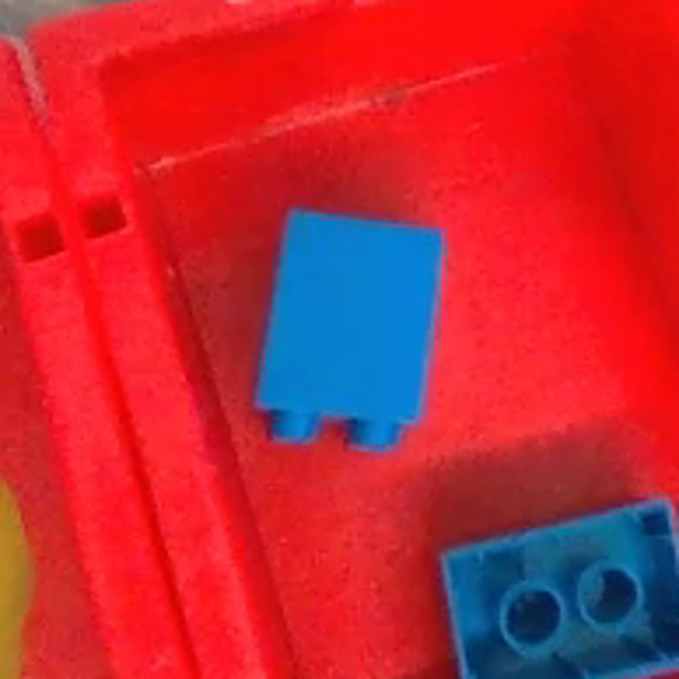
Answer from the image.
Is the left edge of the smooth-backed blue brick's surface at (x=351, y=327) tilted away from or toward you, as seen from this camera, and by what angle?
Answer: toward me by 4°
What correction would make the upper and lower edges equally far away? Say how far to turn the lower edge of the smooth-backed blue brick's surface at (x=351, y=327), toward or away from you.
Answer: turn it away from me by 6°
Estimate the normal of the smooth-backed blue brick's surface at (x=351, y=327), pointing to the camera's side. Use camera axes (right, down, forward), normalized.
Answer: x=0.06, y=-0.10, z=-0.99
